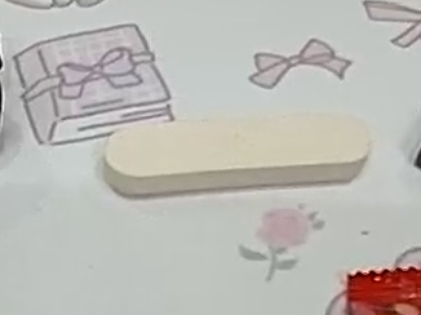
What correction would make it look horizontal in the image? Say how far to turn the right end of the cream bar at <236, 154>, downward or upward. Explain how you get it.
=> Ends: right <371, 148>; left <102, 166>
Result: Turn it 4° down.
